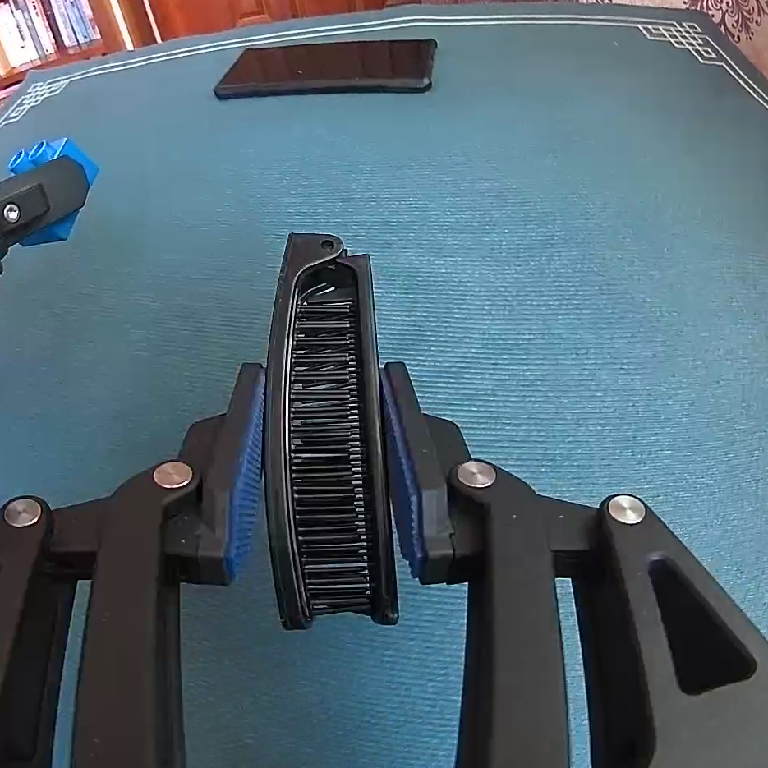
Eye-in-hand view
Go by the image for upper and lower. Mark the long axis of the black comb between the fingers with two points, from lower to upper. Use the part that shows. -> (332, 628) and (326, 232)
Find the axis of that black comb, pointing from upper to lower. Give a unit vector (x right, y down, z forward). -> x=0.07, y=0.91, z=-0.42
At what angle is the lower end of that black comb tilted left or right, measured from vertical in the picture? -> right by 1 degree
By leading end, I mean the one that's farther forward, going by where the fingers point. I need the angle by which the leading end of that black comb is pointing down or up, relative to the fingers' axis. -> up by 35 degrees
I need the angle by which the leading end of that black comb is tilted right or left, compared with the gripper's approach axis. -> 0 degrees
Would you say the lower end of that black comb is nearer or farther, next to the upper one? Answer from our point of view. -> nearer
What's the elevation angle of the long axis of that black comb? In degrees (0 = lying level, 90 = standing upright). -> 4 degrees
